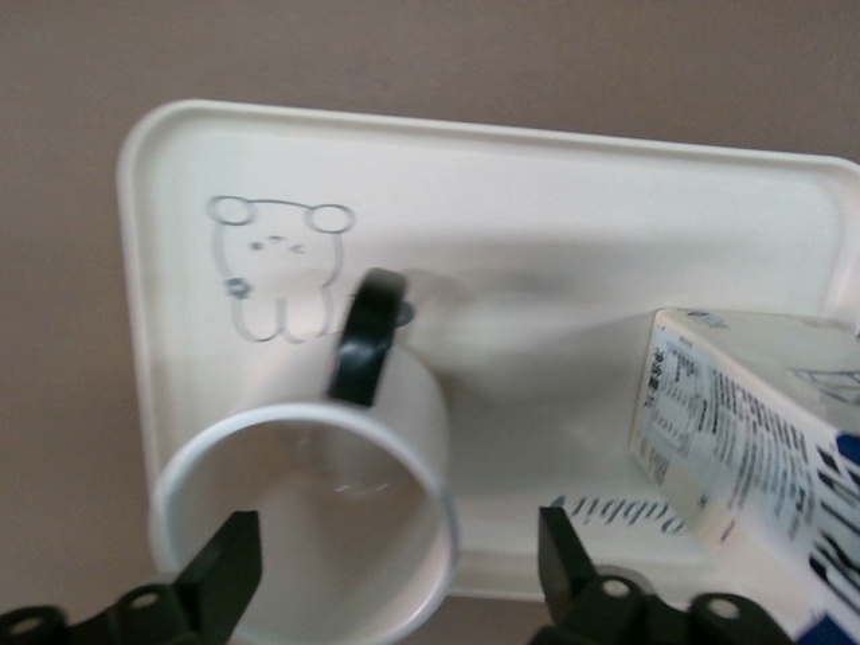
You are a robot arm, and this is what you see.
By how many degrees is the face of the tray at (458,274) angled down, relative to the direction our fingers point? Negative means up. 12
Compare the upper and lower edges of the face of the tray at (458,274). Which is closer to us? upper
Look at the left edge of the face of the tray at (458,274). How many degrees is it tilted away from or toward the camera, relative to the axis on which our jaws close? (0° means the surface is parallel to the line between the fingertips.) 0 degrees
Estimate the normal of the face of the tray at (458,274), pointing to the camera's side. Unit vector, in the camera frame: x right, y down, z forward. [-0.01, 0.28, -0.96]
